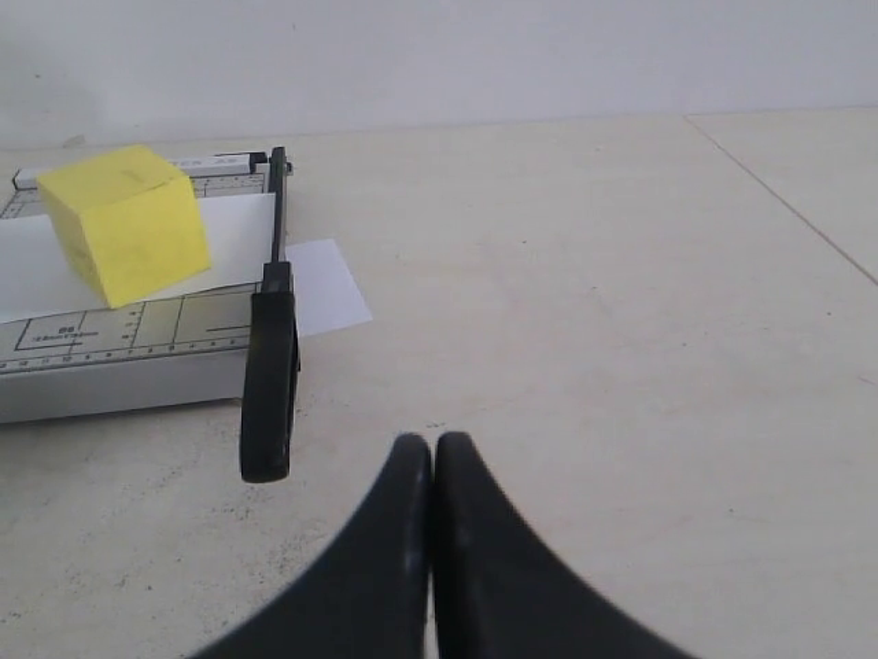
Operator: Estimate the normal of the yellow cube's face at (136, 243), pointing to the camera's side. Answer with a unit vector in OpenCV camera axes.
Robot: [0.68, 0.47, -0.56]
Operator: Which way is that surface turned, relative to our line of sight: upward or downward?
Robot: down
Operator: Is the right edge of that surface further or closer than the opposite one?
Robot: further
